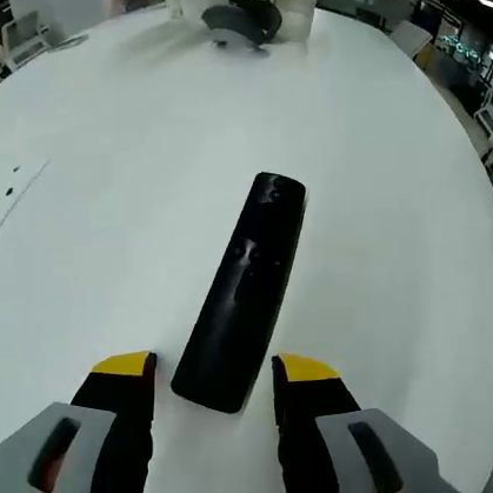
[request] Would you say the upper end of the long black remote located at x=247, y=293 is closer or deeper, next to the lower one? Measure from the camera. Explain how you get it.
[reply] Ends: upper x=285, y=177; lower x=201, y=405
Axis, lower to upper (right, down, forward): [0.32, -0.84, 0.44]
Result: Deeper.
